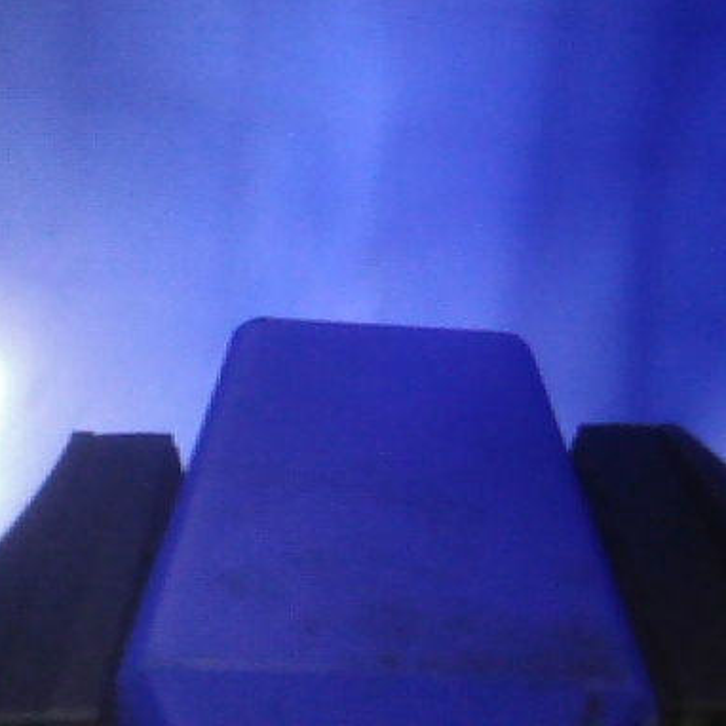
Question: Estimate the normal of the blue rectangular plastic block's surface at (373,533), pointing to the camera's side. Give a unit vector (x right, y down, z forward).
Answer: (0.03, -0.85, -0.53)

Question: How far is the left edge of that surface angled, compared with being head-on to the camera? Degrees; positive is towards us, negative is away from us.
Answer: 3

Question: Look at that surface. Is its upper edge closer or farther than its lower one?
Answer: Farther.

